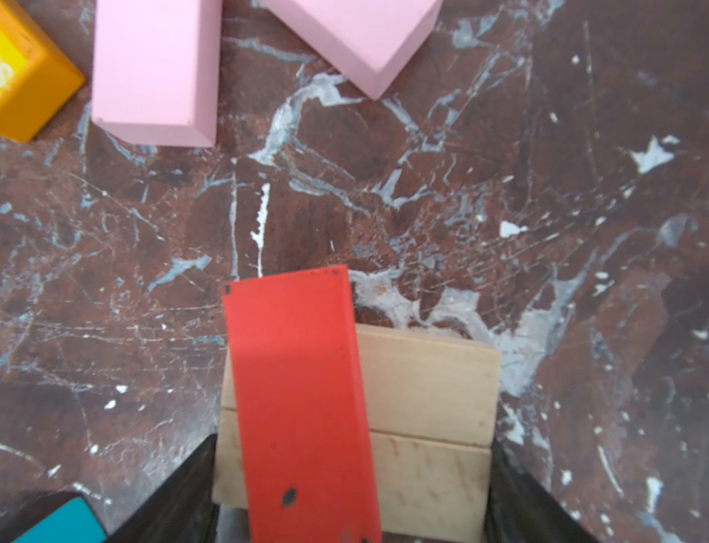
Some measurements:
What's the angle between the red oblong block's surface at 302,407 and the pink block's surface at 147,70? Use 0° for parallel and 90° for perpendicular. 2 degrees
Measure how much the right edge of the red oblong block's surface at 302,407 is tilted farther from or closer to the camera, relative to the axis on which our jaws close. closer to the camera by 1 degree
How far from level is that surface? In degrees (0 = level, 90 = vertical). 1 degree
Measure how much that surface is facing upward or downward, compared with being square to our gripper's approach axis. upward by 28 degrees
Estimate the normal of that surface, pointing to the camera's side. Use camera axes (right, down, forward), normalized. x=0.02, y=-0.03, z=-1.00
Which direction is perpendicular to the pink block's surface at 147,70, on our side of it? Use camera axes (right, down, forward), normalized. x=0.01, y=0.00, z=-1.00
